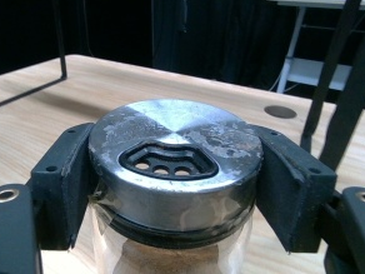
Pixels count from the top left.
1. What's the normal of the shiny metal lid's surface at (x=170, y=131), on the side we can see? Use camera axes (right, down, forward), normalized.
[0.10, -0.83, -0.54]
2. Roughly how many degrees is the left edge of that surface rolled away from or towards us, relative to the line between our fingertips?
1° towards
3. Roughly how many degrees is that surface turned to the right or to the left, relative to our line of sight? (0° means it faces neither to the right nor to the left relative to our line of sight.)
8° right
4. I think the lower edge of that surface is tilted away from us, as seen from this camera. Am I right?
No
